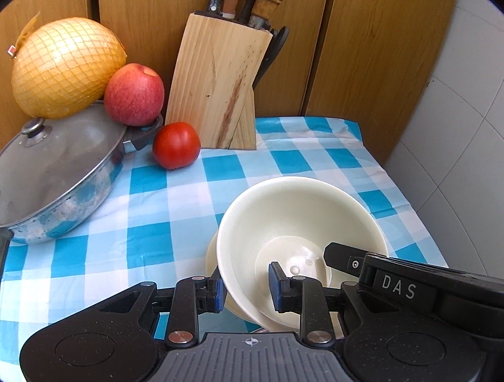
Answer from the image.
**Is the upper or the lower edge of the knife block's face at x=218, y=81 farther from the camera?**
the lower edge

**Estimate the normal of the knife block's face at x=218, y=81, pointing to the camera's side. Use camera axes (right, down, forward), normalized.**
(0.08, 0.71, -0.70)

